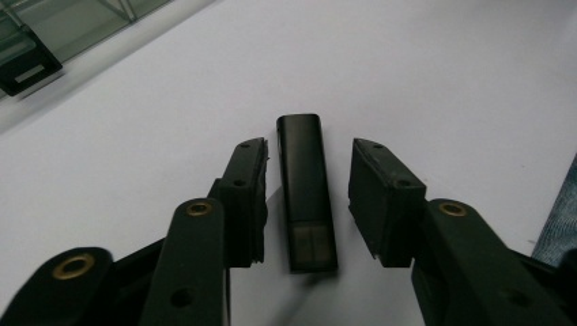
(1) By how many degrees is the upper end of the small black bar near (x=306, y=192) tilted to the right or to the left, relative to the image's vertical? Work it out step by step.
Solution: Ends: upper (x=297, y=114); lower (x=316, y=274)
Result: 7 degrees left
